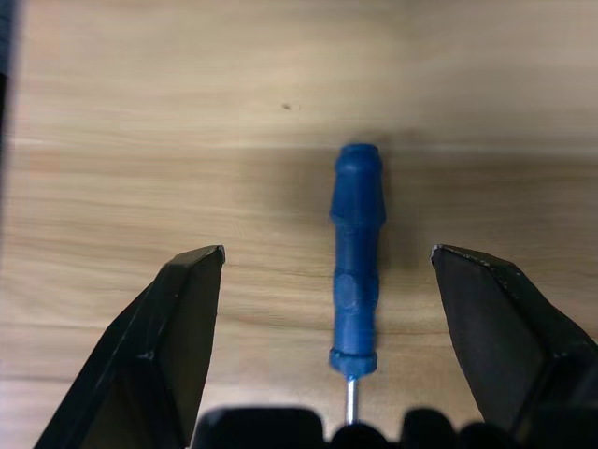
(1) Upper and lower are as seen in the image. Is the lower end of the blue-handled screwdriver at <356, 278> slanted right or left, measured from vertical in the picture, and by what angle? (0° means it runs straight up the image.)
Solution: 1° left
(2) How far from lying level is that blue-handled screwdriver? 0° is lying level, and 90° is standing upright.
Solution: 2°
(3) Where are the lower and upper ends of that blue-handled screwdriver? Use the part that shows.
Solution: <352, 423> and <358, 144>
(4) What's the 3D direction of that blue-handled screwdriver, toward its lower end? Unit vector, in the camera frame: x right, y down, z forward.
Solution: x=-0.03, y=1.00, z=-0.03
